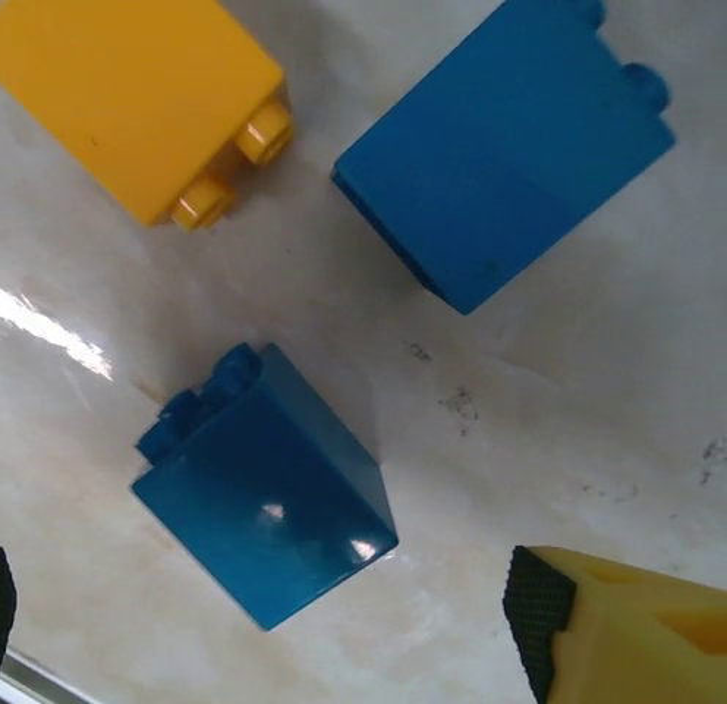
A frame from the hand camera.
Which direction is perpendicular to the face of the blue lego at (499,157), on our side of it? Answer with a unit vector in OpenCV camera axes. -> (0.07, 0.24, -0.97)
